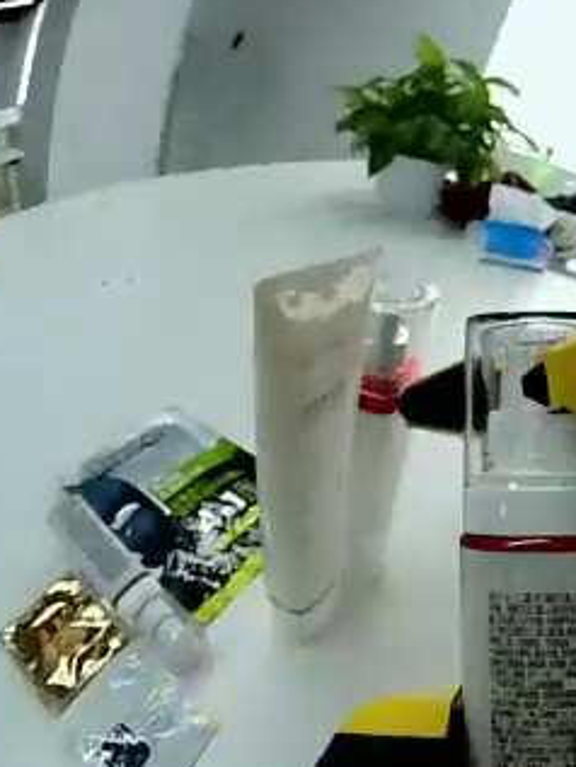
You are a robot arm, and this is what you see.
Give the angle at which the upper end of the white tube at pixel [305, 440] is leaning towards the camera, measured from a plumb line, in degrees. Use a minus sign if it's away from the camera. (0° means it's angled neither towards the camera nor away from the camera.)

-4

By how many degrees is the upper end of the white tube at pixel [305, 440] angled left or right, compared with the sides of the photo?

2 degrees right

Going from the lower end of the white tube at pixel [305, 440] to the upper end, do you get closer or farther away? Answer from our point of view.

closer

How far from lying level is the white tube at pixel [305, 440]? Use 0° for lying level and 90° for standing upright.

86 degrees

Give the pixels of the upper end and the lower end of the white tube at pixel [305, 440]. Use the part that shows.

[324, 244] and [307, 637]

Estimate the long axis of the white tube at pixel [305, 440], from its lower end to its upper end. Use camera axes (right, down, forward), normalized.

[0.03, -0.87, -0.48]

